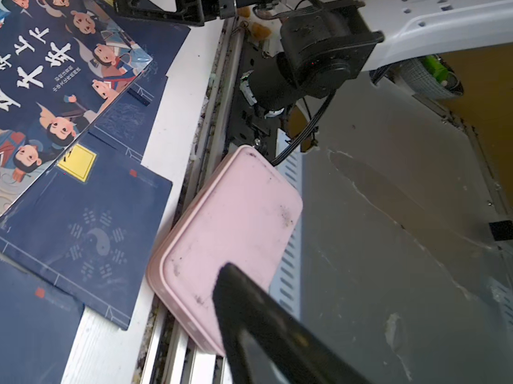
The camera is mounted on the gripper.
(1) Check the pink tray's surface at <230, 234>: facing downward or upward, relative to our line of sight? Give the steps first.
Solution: Normal (right, down, forward): (0.67, -0.35, -0.66)
Result: Up.
